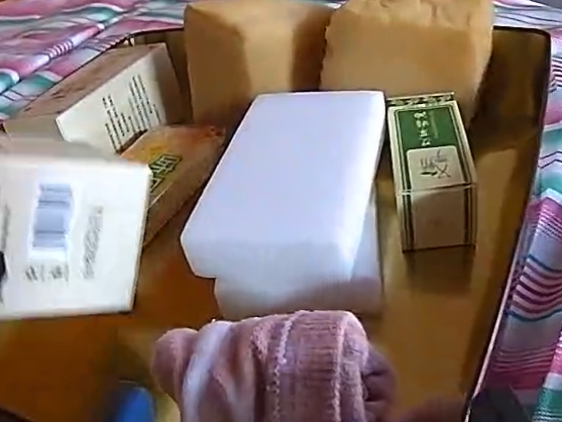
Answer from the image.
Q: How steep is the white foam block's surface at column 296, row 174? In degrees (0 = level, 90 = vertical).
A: 2°
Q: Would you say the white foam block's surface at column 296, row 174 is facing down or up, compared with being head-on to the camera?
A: Up
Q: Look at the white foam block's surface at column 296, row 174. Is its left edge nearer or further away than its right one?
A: Further away
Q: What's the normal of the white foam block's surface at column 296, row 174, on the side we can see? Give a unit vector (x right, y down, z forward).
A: (-0.18, -0.75, -0.63)
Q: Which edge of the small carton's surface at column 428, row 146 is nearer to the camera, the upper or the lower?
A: Lower
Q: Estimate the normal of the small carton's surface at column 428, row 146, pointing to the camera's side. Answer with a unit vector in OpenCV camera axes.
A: (-0.22, -0.76, -0.62)
